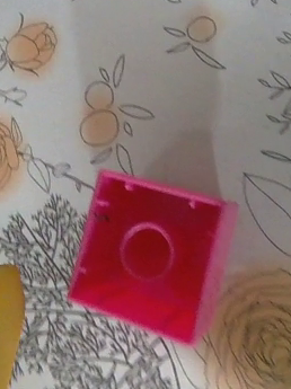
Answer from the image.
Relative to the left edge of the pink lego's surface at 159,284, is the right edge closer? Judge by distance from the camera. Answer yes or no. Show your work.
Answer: Normal (right, down, forward): [-0.40, -0.09, -0.91]
Result: yes
